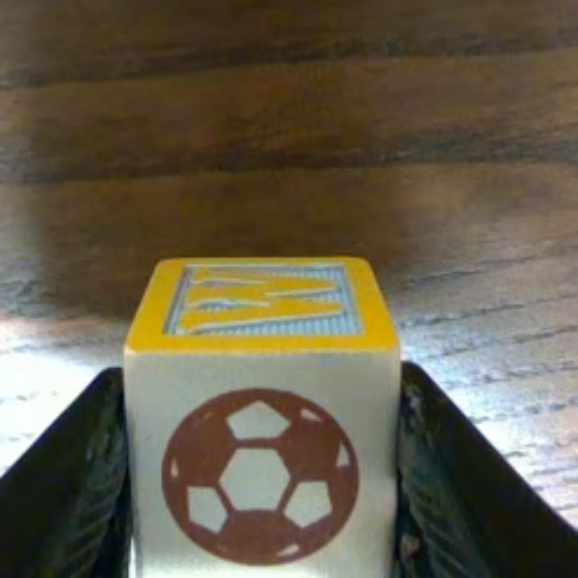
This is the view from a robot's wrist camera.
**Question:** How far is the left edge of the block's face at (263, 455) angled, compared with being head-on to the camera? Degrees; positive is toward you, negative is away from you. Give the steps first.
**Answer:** Normal (right, down, forward): (0.07, 0.29, -0.95)
Result: 2

